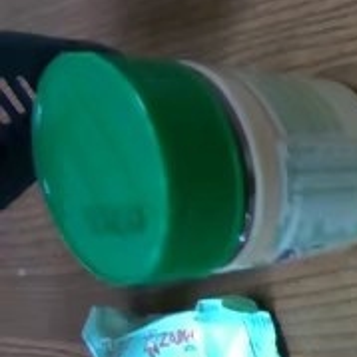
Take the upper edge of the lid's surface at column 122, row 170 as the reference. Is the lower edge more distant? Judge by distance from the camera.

Yes.

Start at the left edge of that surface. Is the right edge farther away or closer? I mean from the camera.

Closer.

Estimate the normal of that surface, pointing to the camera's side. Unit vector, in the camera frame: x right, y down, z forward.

x=-0.82, y=0.09, z=-0.56

